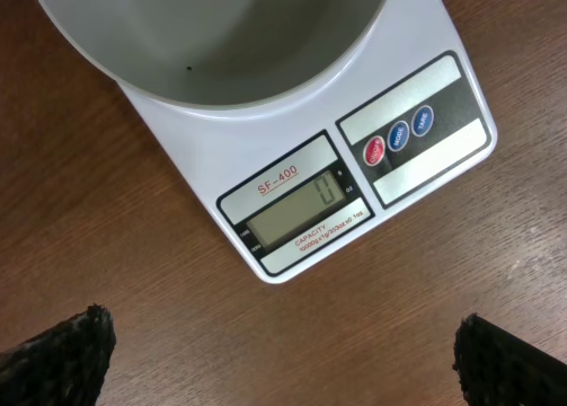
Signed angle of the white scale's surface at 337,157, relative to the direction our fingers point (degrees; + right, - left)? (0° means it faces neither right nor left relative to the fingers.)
5

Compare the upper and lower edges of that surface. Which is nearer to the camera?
upper

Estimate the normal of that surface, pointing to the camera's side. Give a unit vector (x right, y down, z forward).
x=0.07, y=0.28, z=-0.96

